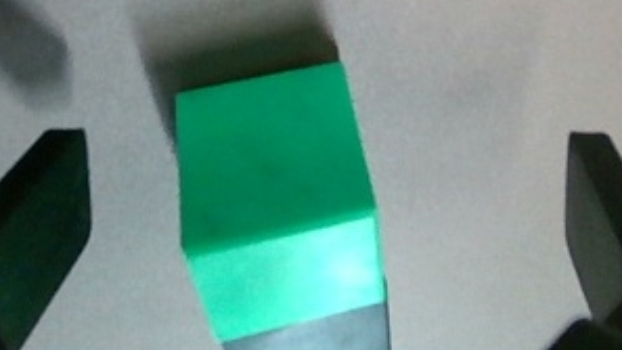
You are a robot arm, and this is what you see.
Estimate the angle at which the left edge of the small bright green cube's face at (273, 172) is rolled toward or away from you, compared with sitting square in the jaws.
0 degrees
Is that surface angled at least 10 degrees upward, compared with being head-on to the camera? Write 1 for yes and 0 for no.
1
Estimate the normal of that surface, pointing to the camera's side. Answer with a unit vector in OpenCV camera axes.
(-0.08, -0.56, -0.83)
